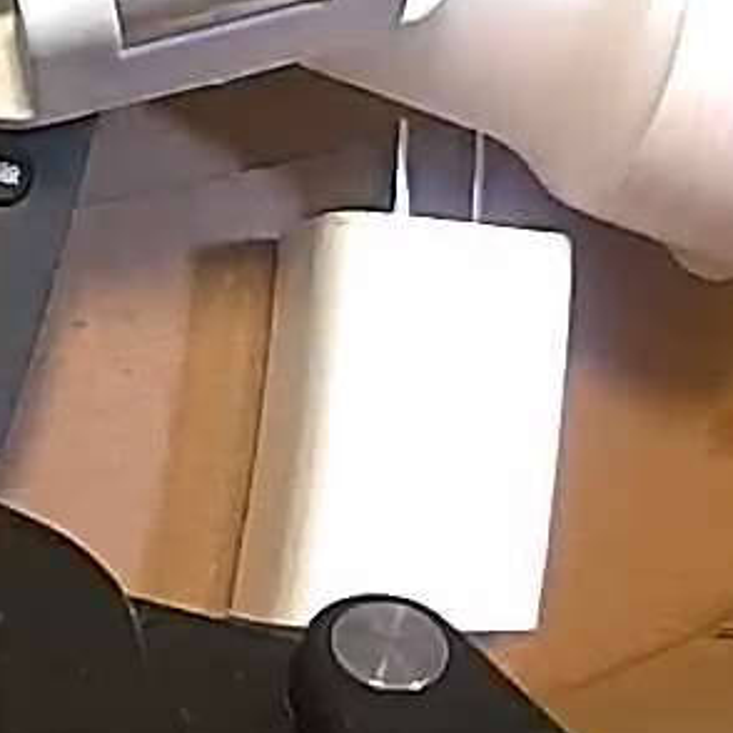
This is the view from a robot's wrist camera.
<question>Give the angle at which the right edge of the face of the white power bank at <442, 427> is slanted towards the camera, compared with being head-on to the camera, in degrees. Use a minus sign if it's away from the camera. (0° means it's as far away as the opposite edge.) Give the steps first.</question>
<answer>Normal (right, down, forward): (0.42, -0.13, -0.90)
Result: -28</answer>
